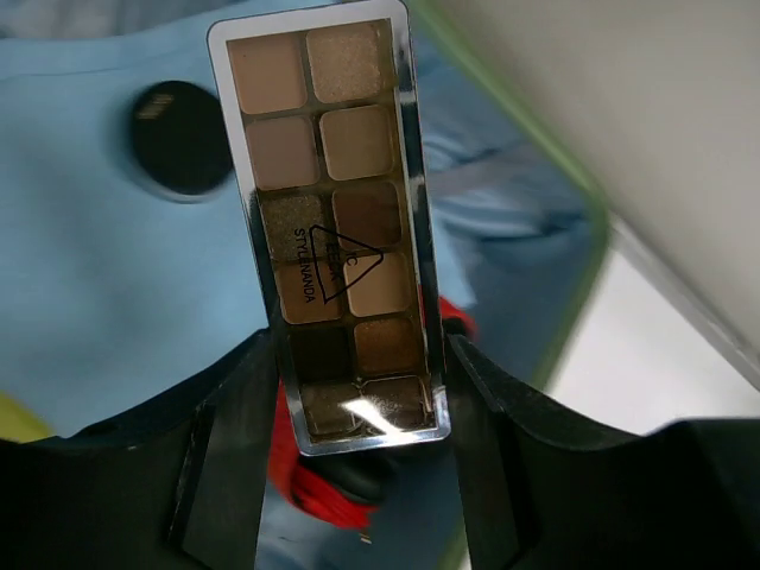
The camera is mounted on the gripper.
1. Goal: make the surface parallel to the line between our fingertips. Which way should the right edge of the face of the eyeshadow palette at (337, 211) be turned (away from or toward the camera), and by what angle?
turn it 2° toward the camera
